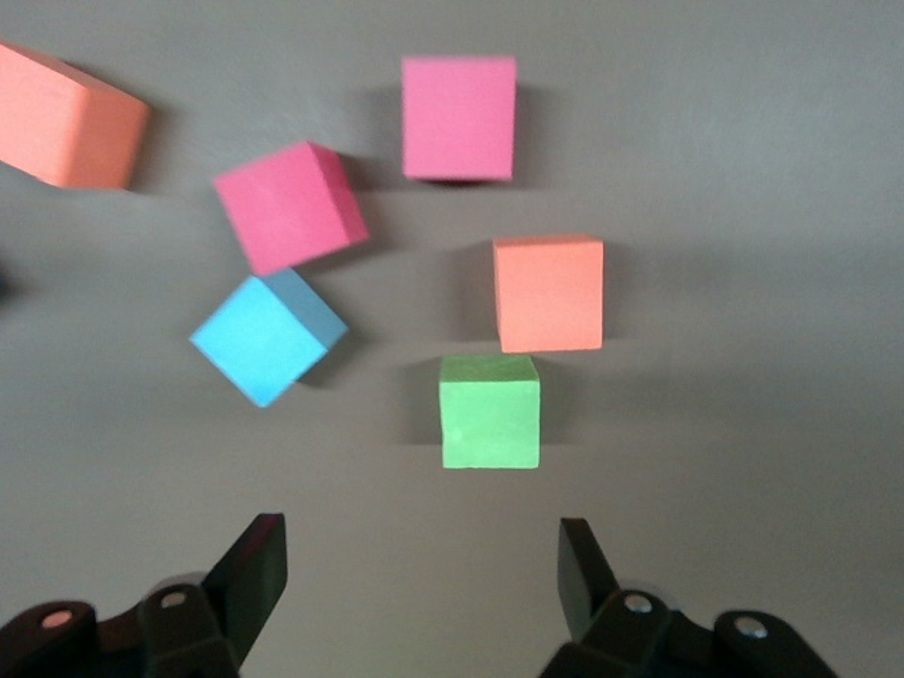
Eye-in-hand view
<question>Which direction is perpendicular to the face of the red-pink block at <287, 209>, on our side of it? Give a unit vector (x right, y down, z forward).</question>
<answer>[-0.04, 0.23, -0.97]</answer>
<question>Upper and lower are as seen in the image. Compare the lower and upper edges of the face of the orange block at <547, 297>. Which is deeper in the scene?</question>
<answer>The lower edge.</answer>
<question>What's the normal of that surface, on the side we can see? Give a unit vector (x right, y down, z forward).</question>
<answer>[-0.02, 0.27, -0.96]</answer>
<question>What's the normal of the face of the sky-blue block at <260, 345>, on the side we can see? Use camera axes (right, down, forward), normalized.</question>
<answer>[-0.01, 0.23, -0.97]</answer>
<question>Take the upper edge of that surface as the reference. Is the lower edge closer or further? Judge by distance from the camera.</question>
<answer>Further.</answer>
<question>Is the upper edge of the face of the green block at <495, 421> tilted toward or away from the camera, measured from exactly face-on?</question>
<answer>Toward.</answer>
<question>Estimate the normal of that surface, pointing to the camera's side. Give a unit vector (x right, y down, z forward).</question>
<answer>[-0.02, 0.24, -0.97]</answer>
